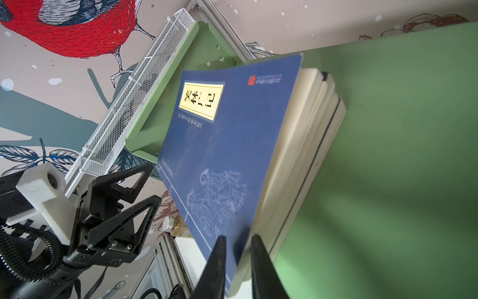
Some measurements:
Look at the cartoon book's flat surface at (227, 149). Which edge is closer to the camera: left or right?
The right edge
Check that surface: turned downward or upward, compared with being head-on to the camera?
Upward
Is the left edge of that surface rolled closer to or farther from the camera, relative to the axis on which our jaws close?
Farther from the camera
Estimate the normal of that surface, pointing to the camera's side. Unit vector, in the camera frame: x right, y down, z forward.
(-0.75, -0.19, -0.63)
